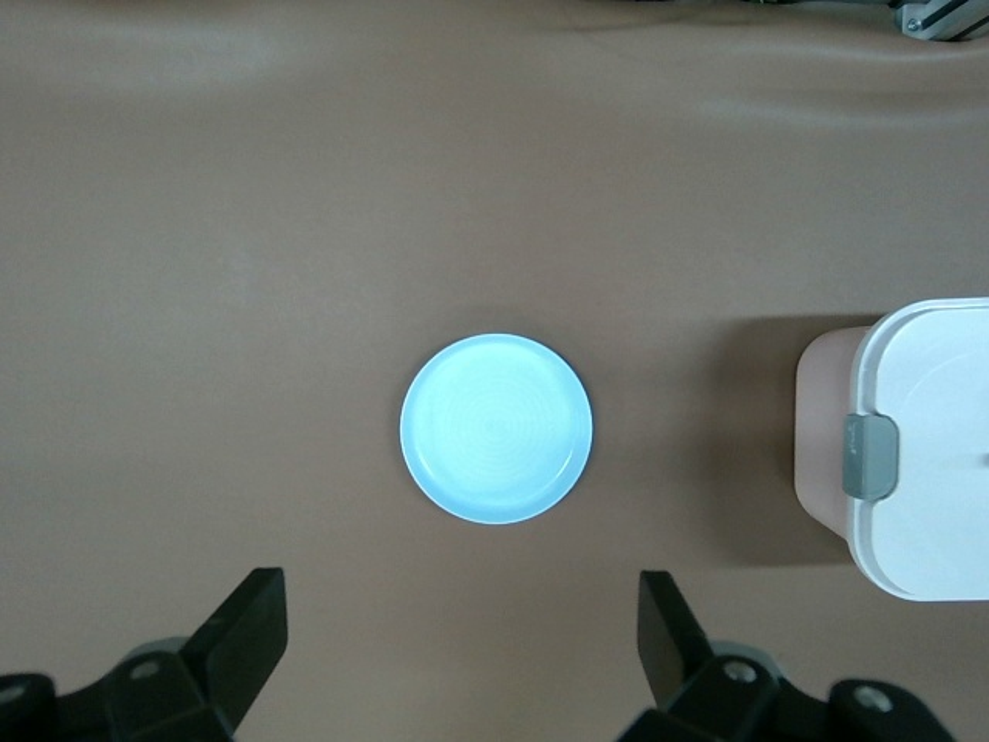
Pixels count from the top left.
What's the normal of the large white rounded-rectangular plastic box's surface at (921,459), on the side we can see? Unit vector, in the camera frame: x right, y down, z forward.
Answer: x=0.06, y=0.06, z=-1.00
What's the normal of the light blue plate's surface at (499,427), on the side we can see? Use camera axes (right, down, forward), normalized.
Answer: x=0.00, y=0.07, z=-1.00
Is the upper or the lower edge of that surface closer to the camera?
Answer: the upper edge
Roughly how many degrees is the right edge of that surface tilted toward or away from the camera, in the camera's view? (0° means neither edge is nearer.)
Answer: 1 deg away from the camera
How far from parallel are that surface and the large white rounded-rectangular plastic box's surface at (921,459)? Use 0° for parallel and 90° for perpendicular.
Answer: 3 deg
